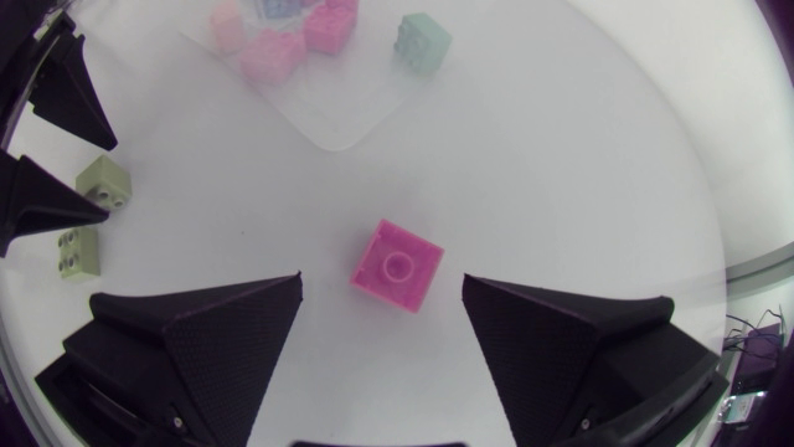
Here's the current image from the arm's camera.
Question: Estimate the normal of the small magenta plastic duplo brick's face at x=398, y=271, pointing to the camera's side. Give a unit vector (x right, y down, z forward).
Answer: (0.08, -0.31, -0.95)

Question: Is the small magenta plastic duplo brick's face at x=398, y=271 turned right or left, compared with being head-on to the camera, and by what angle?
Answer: 5° right.

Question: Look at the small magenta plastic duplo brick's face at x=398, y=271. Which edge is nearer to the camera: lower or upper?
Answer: Lower.

